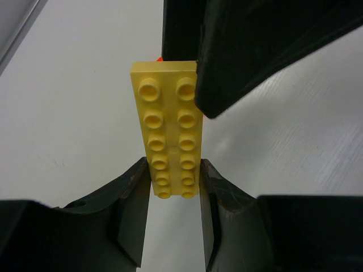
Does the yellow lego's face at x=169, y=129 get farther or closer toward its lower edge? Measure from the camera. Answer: Farther
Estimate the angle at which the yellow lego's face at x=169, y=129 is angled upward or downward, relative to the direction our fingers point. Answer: 8 degrees up
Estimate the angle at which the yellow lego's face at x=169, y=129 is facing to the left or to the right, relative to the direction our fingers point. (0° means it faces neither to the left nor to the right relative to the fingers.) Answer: 1 degree right
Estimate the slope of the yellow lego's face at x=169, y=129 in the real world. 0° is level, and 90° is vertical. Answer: 50 degrees
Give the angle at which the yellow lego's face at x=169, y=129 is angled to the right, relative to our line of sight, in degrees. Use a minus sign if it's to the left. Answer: -3
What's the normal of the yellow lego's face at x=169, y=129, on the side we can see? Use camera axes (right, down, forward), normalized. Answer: (0.00, 0.66, -0.75)
